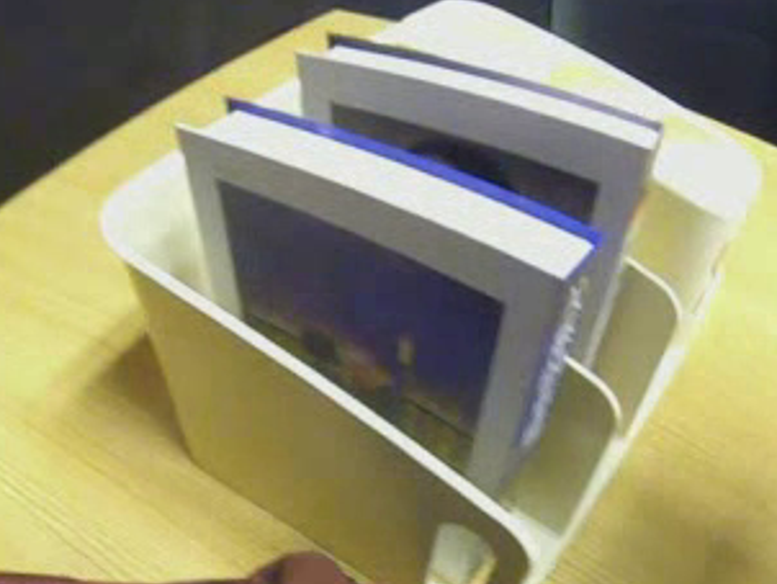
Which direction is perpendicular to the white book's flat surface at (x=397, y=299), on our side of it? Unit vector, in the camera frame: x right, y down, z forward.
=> (-0.59, 0.49, -0.64)
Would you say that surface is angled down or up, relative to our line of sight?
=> Down.
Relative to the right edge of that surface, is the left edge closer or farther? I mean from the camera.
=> Farther.
